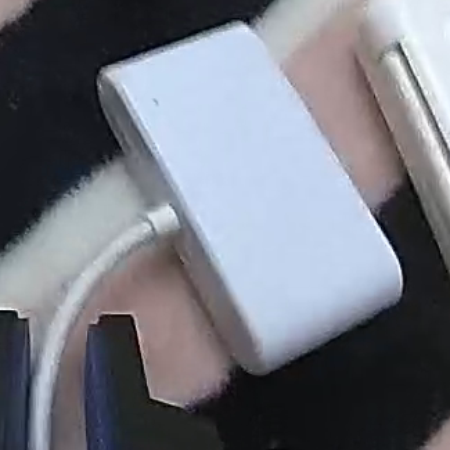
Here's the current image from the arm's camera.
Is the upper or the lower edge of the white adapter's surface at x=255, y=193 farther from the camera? Upper.
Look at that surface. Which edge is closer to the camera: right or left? Left.
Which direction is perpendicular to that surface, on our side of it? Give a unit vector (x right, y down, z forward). x=0.15, y=-0.35, z=-0.92
